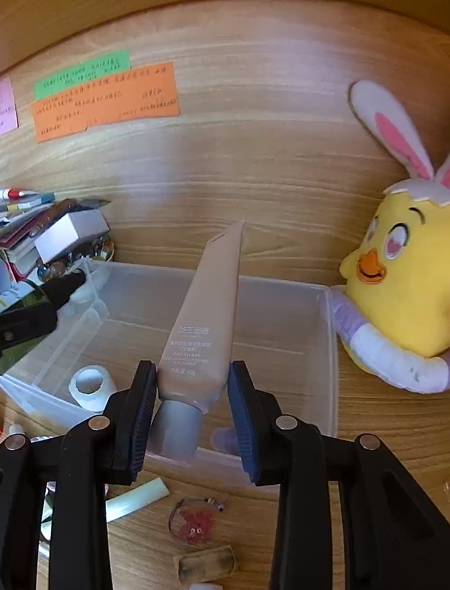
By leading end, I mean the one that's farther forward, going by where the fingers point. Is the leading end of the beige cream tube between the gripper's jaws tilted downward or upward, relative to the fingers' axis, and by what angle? Up by 36°.
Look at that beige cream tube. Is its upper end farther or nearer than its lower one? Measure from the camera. Farther.
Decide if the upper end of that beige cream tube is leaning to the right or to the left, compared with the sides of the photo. Right.
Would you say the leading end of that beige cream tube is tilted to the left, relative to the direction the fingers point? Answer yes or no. No.
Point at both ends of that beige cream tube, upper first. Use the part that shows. <230, 218> and <168, 458>
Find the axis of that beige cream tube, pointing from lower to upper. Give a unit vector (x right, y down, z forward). [0.16, -0.74, 0.66]
